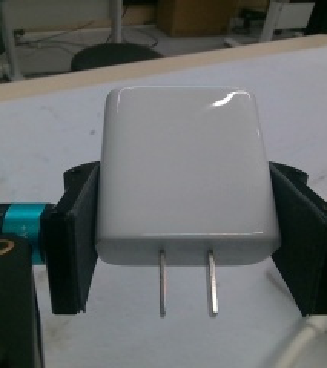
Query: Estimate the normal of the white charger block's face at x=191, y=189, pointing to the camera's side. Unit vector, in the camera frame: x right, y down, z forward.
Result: (0.03, -0.46, -0.89)
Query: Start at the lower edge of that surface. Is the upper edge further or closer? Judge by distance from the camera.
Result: further
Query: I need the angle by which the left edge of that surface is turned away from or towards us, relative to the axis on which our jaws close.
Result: 0°
